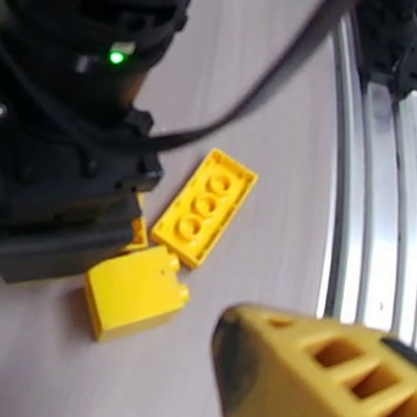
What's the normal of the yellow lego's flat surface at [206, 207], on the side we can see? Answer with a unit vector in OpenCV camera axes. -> [0.26, -0.40, -0.88]
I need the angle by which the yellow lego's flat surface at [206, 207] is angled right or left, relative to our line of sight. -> right by 16°
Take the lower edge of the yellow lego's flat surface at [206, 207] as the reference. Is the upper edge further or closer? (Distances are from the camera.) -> further
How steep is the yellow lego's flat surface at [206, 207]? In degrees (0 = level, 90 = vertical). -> 2°
